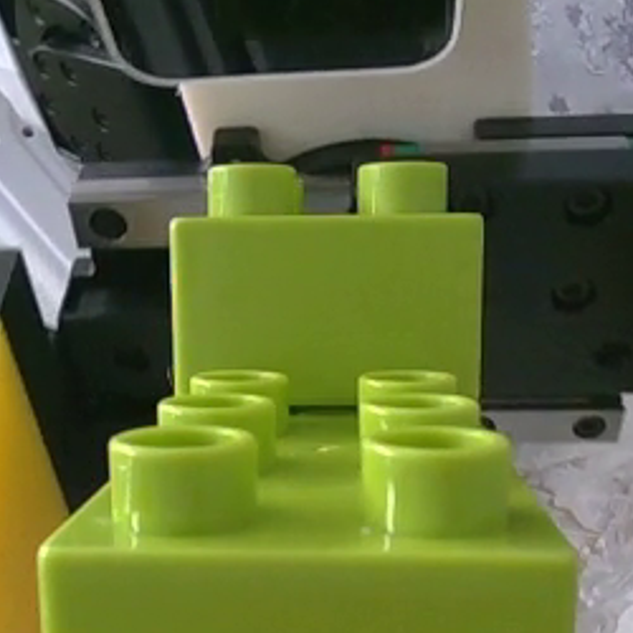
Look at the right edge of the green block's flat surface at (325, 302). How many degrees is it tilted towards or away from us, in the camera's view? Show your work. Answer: Normal (right, down, forward): (-0.02, 0.03, -1.00)
Result: 0 degrees
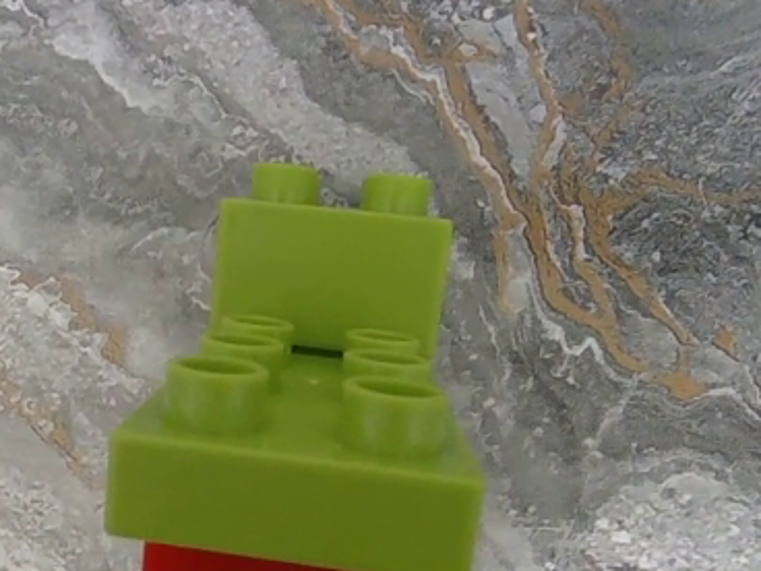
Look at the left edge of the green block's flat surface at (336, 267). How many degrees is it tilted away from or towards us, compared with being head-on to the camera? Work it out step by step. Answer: Normal (right, down, forward): (0.10, -0.08, -0.99)
Result: Towards us by 3 degrees
